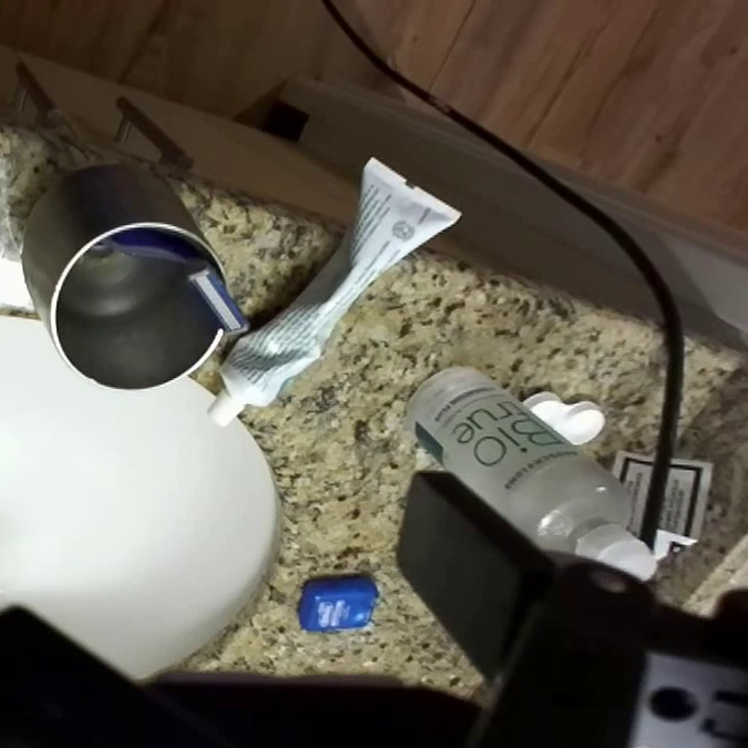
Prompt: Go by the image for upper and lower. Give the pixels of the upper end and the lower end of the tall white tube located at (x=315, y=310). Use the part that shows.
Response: (x=425, y=188) and (x=216, y=420)

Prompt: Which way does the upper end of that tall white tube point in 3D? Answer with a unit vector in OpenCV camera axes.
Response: x=0.66, y=-0.71, z=-0.25

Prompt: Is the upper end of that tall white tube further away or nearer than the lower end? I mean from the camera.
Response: nearer

